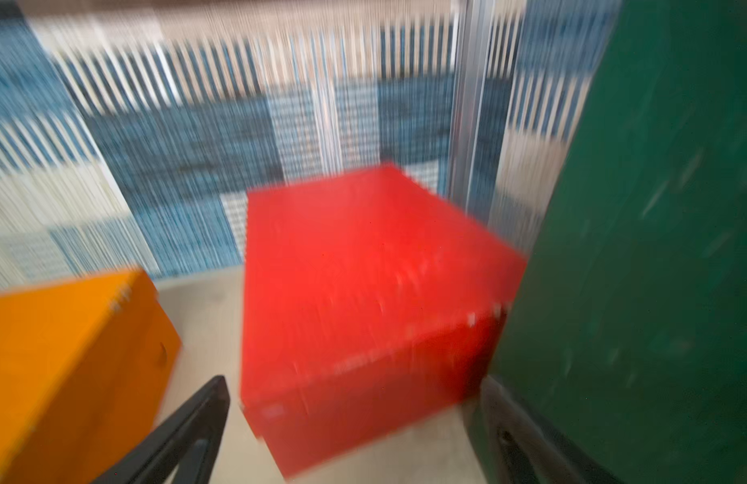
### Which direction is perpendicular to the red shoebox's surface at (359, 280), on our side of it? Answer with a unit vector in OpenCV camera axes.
(-0.04, -0.84, -0.54)

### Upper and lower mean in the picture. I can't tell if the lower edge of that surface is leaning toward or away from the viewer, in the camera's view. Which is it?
Toward the viewer.

